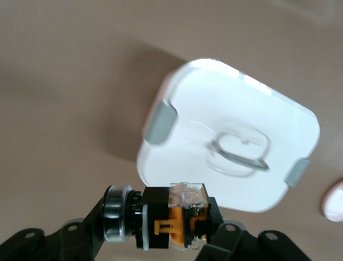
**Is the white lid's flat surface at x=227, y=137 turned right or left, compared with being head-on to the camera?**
right

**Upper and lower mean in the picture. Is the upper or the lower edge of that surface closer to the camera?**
upper

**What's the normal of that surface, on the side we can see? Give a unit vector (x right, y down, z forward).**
(0.24, 0.36, -0.90)

